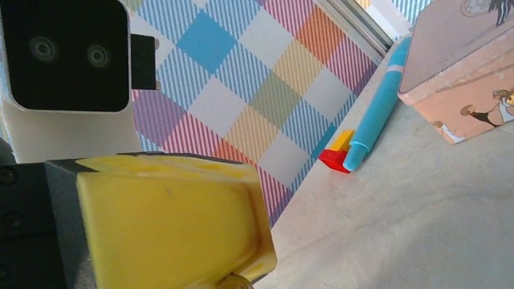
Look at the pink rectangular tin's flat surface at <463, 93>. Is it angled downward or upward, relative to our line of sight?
Down.
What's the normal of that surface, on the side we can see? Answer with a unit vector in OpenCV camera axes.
(-0.35, 0.70, -0.62)
